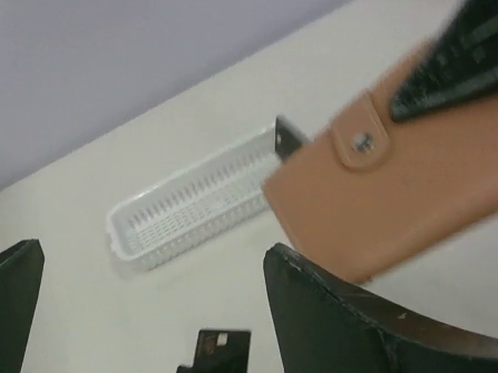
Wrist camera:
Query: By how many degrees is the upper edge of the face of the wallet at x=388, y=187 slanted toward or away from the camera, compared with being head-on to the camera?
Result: 22 deg away
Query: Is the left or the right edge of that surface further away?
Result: left
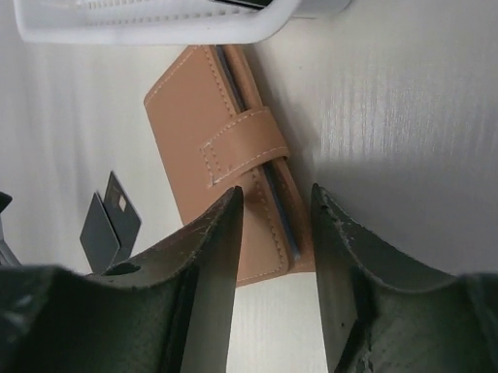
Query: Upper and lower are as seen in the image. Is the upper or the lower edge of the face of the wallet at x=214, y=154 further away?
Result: lower
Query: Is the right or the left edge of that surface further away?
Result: left
